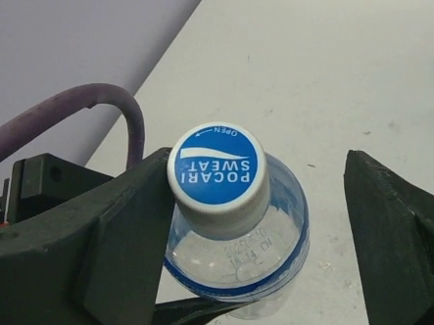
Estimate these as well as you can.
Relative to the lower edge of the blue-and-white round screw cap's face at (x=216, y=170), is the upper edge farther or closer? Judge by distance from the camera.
farther
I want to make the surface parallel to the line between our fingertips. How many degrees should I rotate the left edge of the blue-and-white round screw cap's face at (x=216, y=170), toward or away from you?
turn it toward me by 2°
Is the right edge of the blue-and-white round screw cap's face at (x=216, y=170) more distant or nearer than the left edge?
nearer
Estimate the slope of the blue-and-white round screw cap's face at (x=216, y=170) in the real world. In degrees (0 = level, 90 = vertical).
18°
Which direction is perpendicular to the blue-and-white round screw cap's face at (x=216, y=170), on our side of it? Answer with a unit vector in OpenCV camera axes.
(-0.14, -0.37, -0.92)
